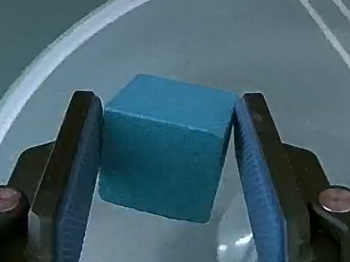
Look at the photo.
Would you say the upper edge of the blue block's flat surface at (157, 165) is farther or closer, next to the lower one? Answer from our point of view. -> closer
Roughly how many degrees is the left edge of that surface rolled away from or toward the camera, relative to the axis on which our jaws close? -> away by 14 degrees
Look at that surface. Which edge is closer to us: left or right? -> right
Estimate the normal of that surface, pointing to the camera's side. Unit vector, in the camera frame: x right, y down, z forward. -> x=-0.22, y=0.46, z=-0.86
